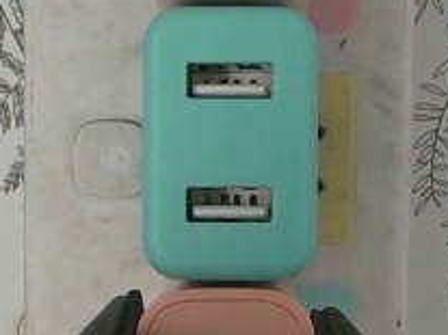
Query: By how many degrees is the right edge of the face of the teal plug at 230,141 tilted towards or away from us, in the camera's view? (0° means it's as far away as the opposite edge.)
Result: 0°
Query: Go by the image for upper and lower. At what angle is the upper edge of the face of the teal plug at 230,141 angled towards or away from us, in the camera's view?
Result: 4° away from us
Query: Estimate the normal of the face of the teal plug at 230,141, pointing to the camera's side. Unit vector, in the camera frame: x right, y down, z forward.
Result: [0.00, -0.03, -1.00]
